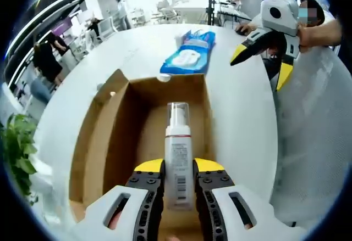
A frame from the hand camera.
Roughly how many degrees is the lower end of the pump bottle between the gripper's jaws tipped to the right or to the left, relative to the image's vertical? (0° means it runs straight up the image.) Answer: 0 degrees
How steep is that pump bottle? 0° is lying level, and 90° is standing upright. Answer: 3 degrees
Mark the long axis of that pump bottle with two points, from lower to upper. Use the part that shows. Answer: (179, 211) and (178, 102)
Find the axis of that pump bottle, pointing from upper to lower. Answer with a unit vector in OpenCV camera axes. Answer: (-0.01, 0.91, -0.42)
